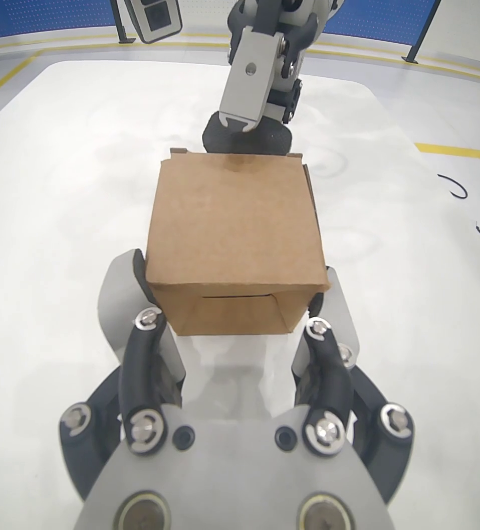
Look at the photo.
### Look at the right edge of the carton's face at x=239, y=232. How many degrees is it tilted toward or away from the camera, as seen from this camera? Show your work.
Normal (right, down, forward): [0.04, -0.51, -0.86]
Result: Away by 3 deg

